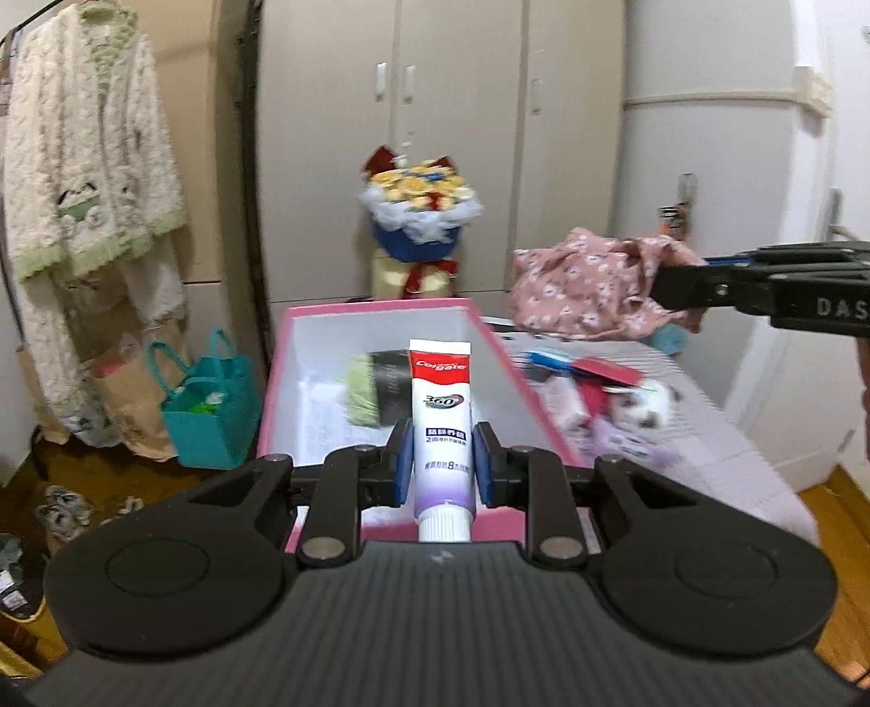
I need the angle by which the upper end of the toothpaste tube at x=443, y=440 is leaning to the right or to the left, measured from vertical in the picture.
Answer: 3 degrees to the left
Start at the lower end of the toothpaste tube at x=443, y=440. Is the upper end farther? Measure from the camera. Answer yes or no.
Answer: yes
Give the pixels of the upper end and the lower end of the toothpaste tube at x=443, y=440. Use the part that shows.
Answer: x=438, y=337 and x=448, y=543
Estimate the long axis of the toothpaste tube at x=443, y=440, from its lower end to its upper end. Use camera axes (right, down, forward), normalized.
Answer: (-0.03, -0.66, 0.75)
